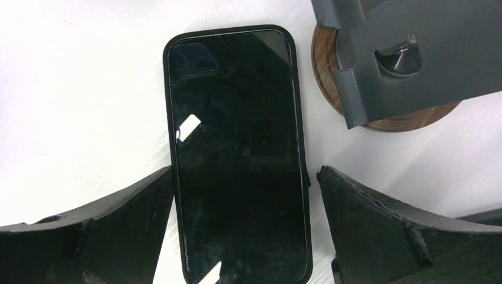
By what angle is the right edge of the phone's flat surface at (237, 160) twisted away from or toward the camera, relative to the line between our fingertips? toward the camera by 2 deg
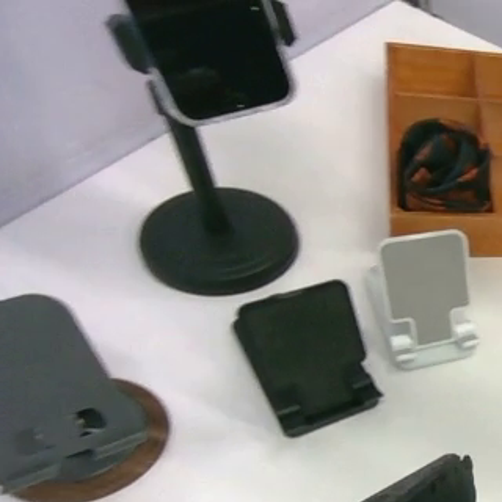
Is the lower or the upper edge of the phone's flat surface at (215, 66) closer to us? the upper edge
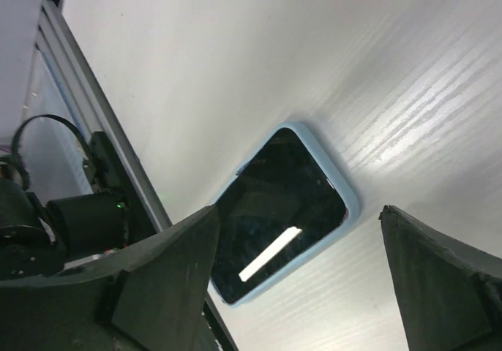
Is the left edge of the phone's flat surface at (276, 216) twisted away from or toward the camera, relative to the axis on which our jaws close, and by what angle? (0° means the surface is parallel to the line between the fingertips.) away from the camera by 36 deg
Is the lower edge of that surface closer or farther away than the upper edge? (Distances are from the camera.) farther away
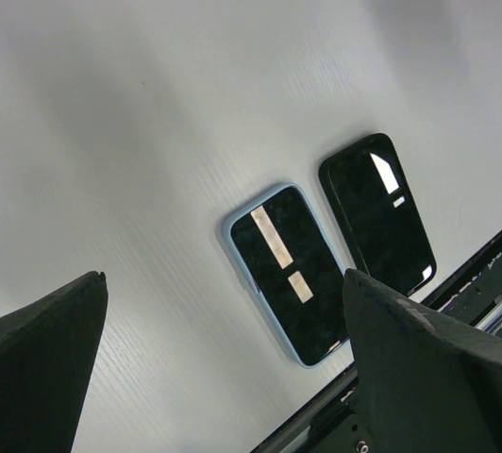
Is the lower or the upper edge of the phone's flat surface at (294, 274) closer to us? the upper edge
